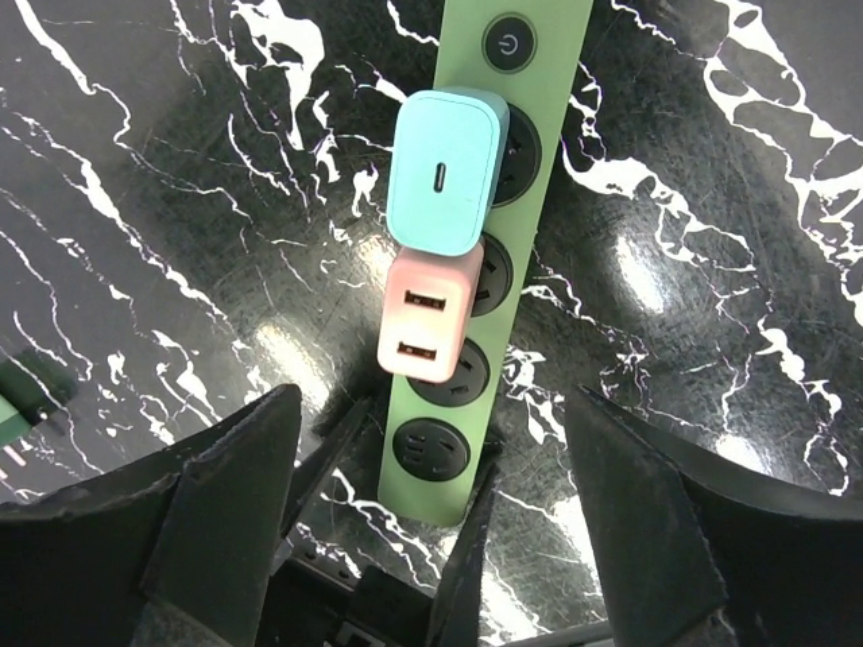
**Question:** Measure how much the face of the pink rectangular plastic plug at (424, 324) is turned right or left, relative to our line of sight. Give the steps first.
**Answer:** Normal (right, down, forward): x=-0.20, y=0.45, z=-0.87
Result: left by 14°

